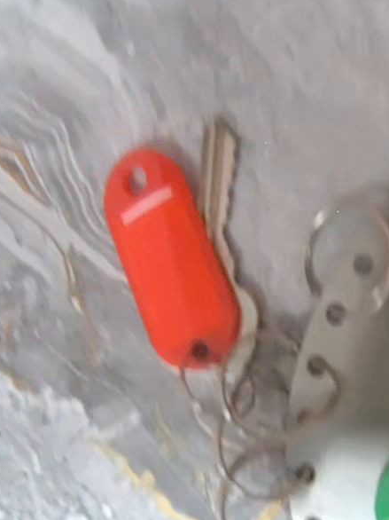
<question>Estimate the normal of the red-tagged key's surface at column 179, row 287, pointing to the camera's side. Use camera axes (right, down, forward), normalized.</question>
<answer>[-0.27, -0.06, -0.96]</answer>
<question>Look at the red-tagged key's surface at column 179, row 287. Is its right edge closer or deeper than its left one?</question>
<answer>Closer.</answer>
